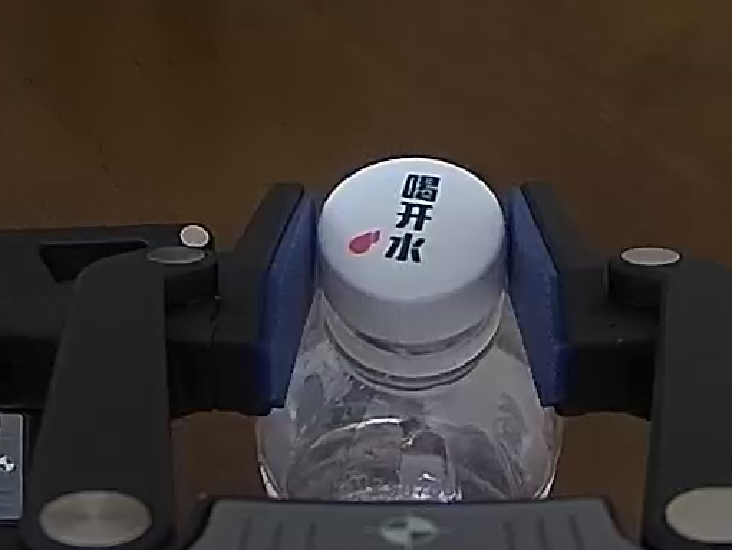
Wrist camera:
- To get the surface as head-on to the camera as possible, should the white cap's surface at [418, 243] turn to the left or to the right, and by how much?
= Turn it 4 degrees right
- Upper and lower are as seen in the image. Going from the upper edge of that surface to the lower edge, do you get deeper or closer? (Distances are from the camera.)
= Closer
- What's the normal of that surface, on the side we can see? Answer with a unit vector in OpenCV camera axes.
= (-0.09, -0.54, -0.83)
